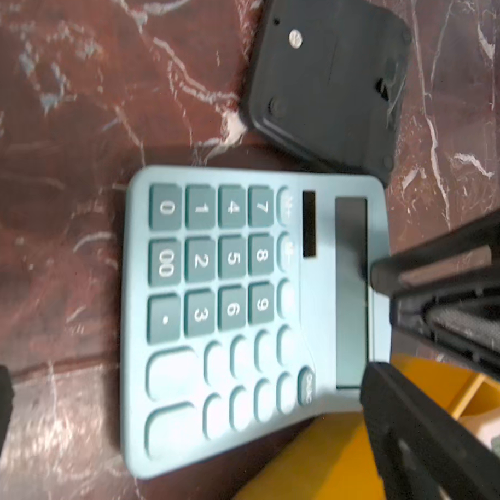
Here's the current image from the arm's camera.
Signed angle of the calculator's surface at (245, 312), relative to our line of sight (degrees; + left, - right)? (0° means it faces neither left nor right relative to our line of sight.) -38
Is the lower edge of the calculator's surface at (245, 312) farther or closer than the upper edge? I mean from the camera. Farther
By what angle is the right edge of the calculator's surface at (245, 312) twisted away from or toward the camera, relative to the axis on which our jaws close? 28 degrees away
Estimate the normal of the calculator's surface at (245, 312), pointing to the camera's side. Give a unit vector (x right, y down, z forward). (0.61, 0.11, -0.79)
